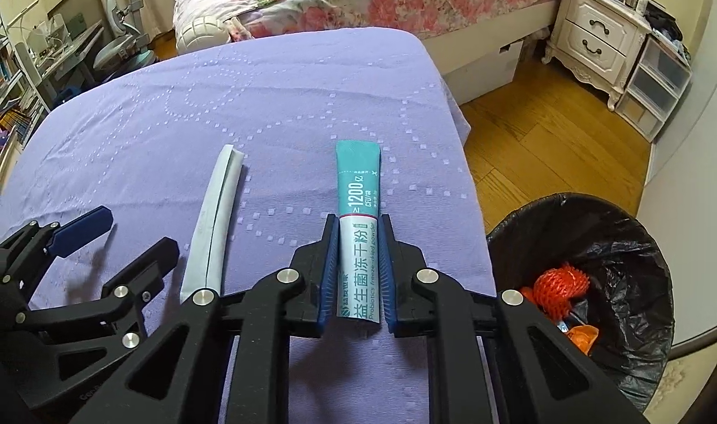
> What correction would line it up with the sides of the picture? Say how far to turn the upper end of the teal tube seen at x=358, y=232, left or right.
Turn it 1° left.
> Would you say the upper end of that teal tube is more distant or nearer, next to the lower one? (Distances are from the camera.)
More distant.
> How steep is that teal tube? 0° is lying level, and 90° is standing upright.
0°.
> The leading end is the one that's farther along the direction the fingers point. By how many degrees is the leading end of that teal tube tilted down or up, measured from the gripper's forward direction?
36° up.
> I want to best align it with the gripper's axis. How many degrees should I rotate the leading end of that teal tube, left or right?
0°.
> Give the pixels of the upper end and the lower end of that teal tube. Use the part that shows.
x=359, y=140 and x=357, y=323
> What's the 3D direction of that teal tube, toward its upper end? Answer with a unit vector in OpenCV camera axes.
(0.01, -0.88, 0.47)
